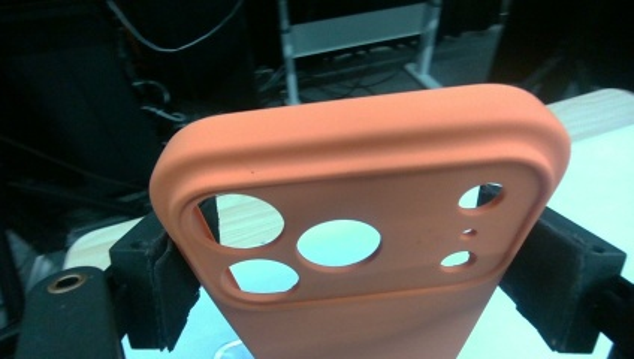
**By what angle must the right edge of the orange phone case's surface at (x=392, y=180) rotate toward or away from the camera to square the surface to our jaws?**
Turn it toward the camera by 2°.

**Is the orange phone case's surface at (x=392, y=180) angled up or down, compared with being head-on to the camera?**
Down.

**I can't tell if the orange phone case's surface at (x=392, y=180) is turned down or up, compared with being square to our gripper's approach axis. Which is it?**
Down.

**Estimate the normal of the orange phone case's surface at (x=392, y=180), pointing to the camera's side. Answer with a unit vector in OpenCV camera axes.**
(0.04, 0.61, -0.79)

